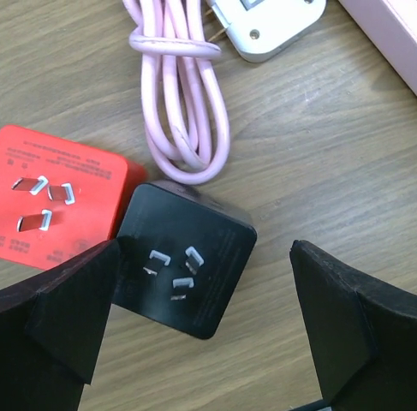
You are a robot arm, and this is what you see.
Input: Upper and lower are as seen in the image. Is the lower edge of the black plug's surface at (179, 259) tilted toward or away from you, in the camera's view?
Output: away from me
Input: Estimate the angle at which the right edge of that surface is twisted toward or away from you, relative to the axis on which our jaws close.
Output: 0 degrees
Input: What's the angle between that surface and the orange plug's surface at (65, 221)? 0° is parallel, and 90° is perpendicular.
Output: 2 degrees
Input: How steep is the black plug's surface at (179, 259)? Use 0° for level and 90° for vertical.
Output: 1 degree
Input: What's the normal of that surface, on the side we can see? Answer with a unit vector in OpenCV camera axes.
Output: [-0.03, 0.07, -1.00]
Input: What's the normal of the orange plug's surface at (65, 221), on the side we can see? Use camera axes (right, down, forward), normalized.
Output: [-0.02, 0.04, -1.00]
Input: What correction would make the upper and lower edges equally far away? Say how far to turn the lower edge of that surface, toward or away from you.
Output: turn it 5 degrees toward me
